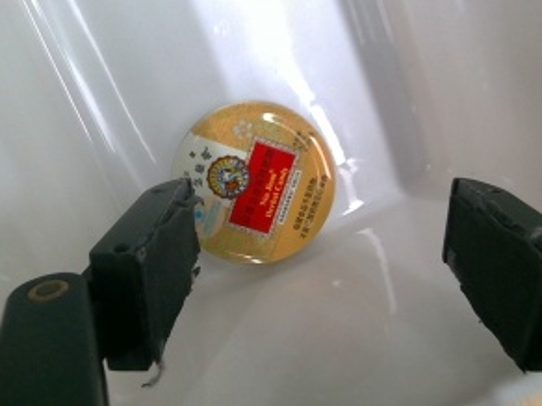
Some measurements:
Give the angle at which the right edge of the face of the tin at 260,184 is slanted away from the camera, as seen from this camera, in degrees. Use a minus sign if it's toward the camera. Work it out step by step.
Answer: Normal (right, down, forward): [0.07, 0.19, -0.98]
Result: 3
